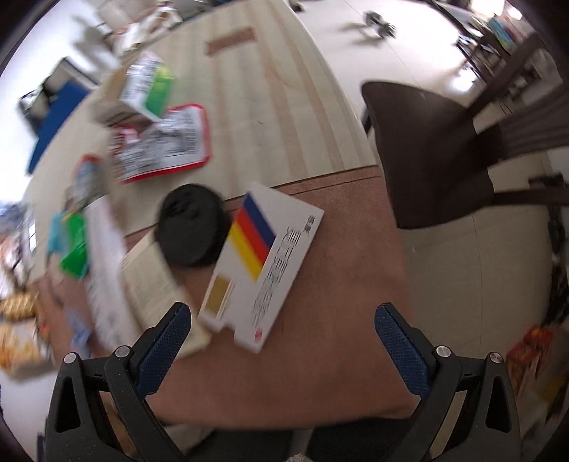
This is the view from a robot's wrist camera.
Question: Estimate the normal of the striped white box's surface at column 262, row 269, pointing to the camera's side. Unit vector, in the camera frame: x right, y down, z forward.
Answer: x=-0.11, y=-0.04, z=-0.99

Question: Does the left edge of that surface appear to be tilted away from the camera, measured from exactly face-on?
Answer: yes

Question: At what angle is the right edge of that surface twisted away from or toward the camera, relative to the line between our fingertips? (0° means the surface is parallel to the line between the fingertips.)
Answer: 7° toward

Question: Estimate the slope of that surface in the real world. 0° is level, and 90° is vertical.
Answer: 1°

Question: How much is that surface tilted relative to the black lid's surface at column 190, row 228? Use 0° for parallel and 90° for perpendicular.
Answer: 2°

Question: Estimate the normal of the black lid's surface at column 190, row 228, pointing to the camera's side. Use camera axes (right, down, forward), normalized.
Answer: x=-0.14, y=-0.02, z=-0.99

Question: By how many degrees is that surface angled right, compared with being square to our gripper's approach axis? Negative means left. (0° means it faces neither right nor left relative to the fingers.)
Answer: -9

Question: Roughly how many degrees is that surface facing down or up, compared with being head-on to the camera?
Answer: 2° up

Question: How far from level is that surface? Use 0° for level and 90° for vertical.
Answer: 1°

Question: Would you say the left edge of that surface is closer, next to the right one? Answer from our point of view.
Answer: no

